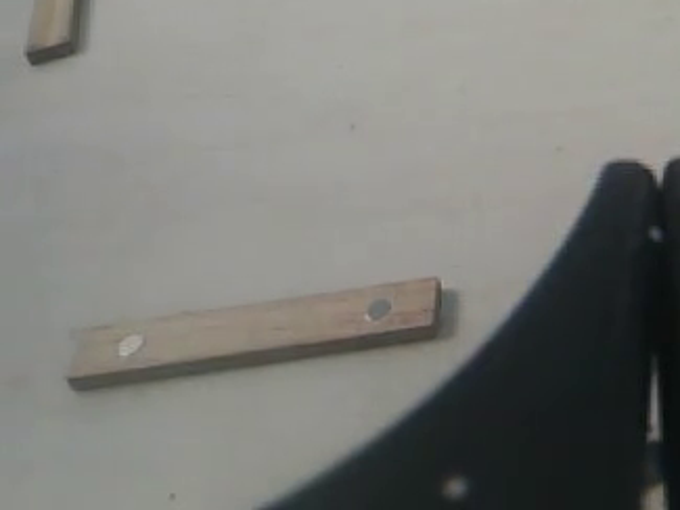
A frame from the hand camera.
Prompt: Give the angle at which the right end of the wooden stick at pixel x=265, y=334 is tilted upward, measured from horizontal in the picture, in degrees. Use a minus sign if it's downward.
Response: 9

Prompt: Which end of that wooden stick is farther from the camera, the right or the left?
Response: left

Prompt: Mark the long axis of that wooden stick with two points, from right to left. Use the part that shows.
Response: x=441, y=304 and x=68, y=365

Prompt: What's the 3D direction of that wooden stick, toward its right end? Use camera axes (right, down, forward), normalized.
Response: x=0.95, y=-0.11, z=-0.28

